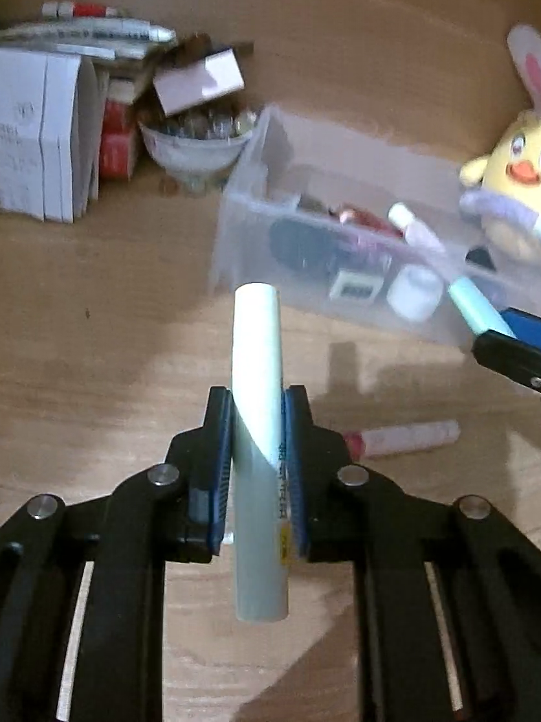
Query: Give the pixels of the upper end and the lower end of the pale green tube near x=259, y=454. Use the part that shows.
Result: x=255, y=283 and x=265, y=622
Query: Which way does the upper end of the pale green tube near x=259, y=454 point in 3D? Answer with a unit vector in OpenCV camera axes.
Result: [-0.04, -0.92, 0.38]
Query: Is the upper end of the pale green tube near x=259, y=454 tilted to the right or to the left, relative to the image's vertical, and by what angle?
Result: 2° left.
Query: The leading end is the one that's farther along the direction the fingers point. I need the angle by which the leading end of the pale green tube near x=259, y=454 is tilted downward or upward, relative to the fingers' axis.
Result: 43° up.
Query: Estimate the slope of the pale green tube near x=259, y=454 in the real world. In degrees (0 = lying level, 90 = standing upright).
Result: 12°.
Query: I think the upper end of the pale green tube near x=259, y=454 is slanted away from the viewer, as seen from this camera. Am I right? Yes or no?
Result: Yes.
